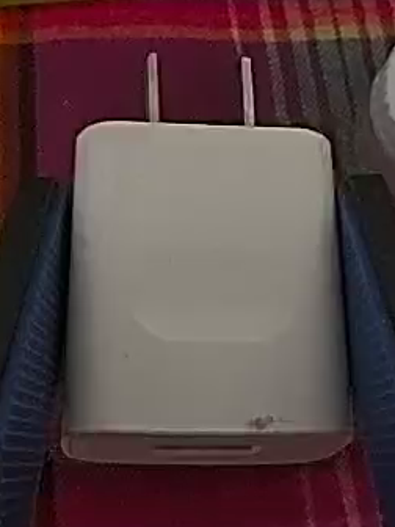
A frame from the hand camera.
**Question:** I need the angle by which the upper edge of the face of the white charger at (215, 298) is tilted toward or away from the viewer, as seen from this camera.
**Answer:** 15° away

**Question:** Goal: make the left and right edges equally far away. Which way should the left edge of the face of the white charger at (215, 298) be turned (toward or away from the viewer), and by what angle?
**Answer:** turn it 4° away from the viewer

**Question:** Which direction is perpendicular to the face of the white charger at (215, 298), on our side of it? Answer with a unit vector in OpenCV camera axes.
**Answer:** [0.05, -0.29, -0.96]

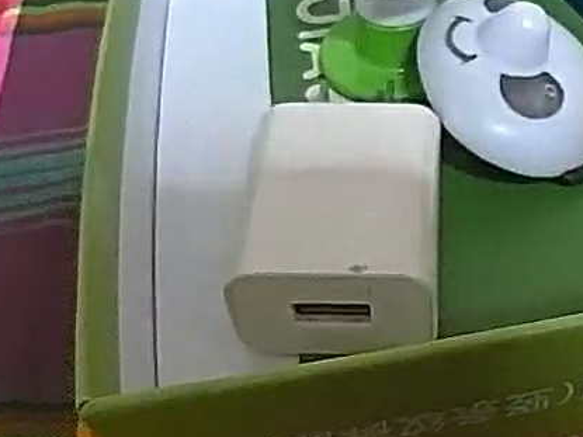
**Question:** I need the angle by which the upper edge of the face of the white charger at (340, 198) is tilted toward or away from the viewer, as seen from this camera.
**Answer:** 43° away

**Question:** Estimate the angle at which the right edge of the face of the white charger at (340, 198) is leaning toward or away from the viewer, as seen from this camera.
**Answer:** 5° toward

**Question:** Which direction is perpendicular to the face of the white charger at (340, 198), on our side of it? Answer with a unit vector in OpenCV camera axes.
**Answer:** [-0.11, -0.66, -0.74]

